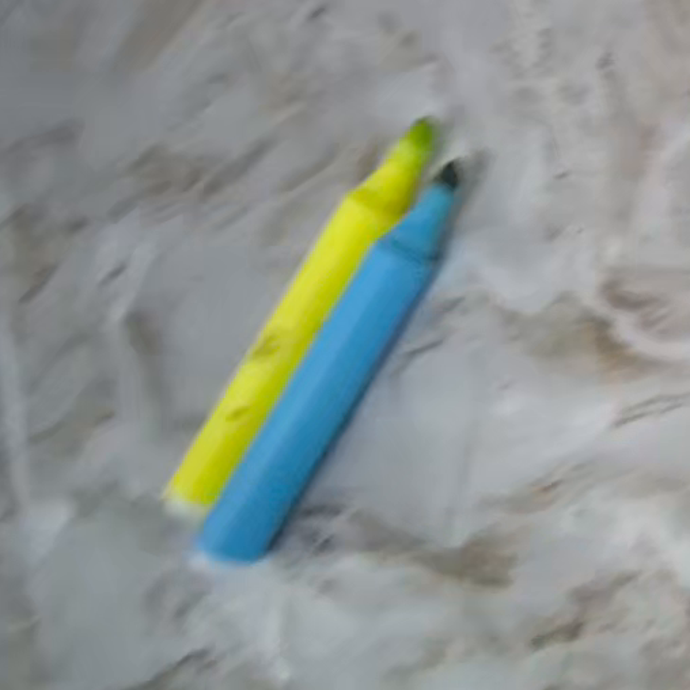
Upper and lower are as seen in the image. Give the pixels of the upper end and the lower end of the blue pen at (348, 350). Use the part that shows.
(459, 166) and (222, 561)
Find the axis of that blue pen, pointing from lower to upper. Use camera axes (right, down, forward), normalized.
(0.42, -0.83, -0.36)
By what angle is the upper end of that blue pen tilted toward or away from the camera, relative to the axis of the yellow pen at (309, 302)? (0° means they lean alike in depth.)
Toward by 1 deg
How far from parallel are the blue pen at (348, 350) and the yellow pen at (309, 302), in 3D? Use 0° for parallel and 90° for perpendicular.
2 deg
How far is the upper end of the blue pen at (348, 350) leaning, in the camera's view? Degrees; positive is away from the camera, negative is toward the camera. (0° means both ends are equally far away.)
-22
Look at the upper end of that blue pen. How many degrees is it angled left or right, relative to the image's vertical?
Right by 31 deg
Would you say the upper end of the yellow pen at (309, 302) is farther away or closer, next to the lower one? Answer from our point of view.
Closer
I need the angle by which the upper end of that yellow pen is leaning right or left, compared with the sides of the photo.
Right by 33 deg
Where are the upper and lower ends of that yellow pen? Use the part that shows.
(427, 120) and (175, 509)
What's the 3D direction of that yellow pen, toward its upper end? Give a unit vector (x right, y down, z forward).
(0.45, -0.82, -0.35)
